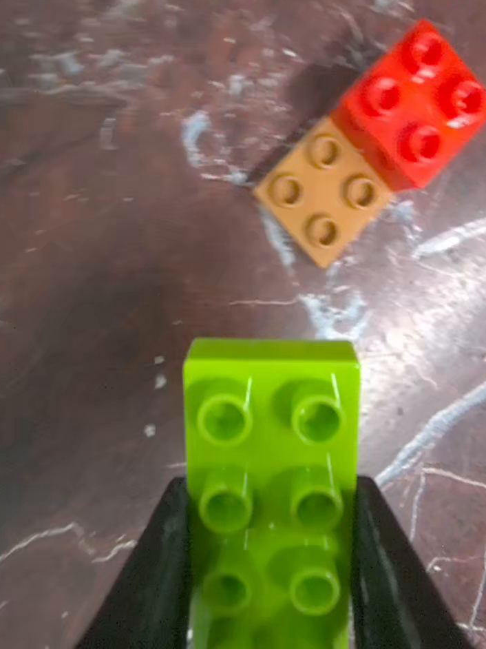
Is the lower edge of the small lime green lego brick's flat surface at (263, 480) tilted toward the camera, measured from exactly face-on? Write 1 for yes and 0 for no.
0

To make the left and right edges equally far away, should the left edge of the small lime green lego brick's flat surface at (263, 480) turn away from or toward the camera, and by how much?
turn it toward the camera by 1 degree

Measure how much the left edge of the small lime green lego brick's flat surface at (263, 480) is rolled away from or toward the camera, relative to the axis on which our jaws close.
away from the camera by 1 degree

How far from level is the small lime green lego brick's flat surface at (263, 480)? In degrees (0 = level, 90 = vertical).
8 degrees

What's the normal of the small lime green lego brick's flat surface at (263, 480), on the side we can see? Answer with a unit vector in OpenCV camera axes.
x=-0.06, y=0.29, z=-0.96

